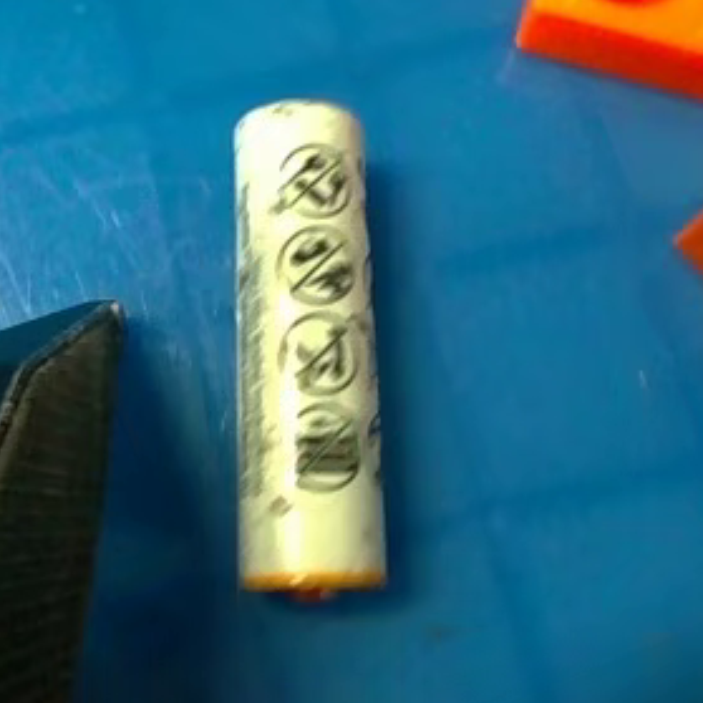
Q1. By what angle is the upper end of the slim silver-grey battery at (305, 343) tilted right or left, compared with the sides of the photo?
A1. 3° left

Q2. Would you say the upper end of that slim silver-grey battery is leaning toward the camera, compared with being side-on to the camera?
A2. No

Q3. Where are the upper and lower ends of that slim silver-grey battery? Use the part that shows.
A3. (290, 101) and (320, 592)

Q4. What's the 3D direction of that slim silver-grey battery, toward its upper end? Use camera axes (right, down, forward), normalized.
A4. [-0.07, -0.98, 0.21]

